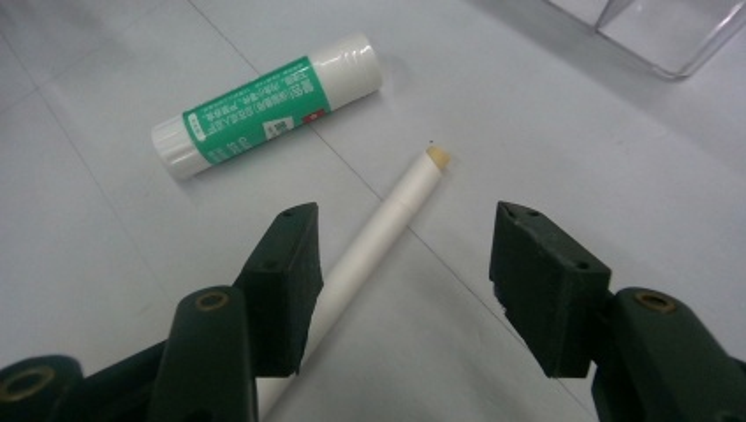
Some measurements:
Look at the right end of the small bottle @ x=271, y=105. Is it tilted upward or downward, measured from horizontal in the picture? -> Up.
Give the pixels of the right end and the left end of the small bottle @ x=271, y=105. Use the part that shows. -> x=374, y=56 and x=161, y=158
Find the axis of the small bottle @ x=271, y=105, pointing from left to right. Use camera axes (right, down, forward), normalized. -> x=0.90, y=-0.44, z=0.04
